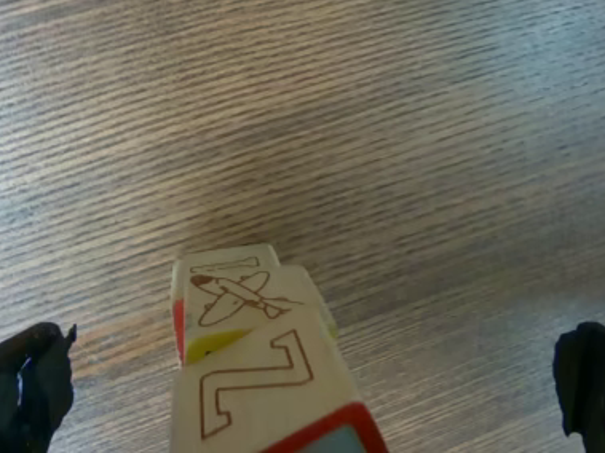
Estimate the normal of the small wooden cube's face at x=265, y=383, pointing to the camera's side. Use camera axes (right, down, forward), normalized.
x=-0.18, y=-0.91, z=-0.38
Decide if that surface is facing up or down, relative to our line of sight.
Up.
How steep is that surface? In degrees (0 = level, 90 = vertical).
87 deg.
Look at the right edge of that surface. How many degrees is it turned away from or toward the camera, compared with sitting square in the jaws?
Toward by 10 deg.
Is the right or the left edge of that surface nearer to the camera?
Right.
